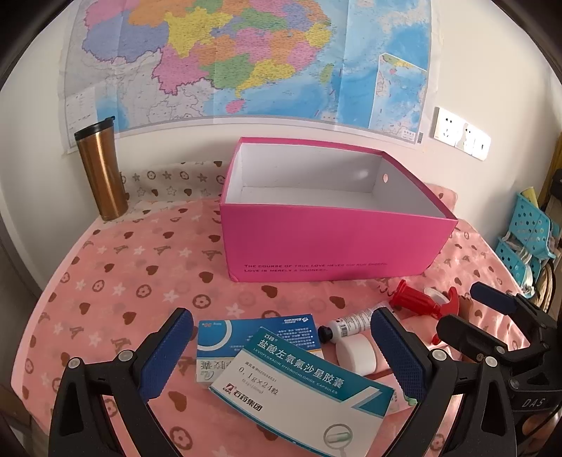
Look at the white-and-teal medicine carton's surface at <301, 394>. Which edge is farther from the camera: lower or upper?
upper
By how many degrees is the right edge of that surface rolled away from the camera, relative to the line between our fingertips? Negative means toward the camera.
0
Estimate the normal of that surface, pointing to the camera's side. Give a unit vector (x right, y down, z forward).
x=0.01, y=-0.82, z=-0.57
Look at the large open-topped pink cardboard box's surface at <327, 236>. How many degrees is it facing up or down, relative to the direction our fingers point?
down by 28 degrees
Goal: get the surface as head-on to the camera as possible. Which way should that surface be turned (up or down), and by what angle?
turn it up by 42 degrees
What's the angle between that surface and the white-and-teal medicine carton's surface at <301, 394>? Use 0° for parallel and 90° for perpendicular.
86 degrees
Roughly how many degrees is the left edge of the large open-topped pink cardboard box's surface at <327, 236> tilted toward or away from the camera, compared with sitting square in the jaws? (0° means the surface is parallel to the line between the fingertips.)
toward by 4 degrees
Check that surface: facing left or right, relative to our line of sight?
right
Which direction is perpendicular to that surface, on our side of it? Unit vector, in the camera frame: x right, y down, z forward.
x=0.07, y=0.62, z=-0.78
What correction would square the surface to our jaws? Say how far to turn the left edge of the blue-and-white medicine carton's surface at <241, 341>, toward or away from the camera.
turn it away from the camera by 4 degrees
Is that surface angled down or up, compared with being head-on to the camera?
up
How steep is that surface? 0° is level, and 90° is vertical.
1 degree
